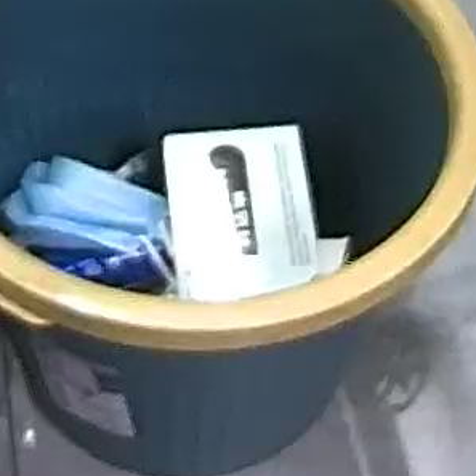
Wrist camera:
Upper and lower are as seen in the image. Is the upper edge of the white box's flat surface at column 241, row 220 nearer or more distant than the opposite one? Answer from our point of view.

More distant

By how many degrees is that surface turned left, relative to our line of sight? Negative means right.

3

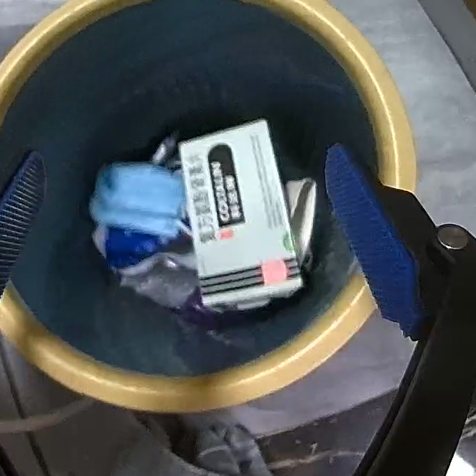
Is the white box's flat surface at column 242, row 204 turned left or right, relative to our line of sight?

Left

